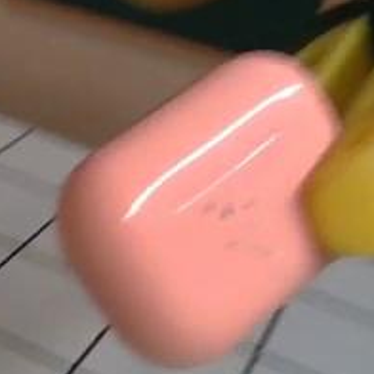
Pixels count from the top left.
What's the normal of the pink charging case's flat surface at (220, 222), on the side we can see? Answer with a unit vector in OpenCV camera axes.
x=0.52, y=-0.09, z=-0.85
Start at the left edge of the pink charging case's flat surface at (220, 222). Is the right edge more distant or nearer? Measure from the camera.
more distant
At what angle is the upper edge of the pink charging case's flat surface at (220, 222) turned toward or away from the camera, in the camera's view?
away by 3 degrees
